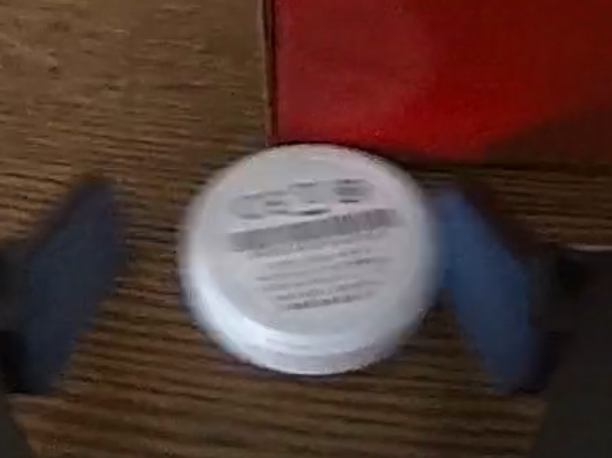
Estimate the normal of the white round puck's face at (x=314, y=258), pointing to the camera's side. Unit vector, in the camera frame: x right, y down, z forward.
[0.03, -0.49, -0.87]
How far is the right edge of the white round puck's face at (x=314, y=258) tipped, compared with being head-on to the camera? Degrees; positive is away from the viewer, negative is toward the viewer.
2
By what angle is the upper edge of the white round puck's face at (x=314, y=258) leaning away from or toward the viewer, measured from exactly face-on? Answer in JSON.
{"direction": "away", "degrees": 28}
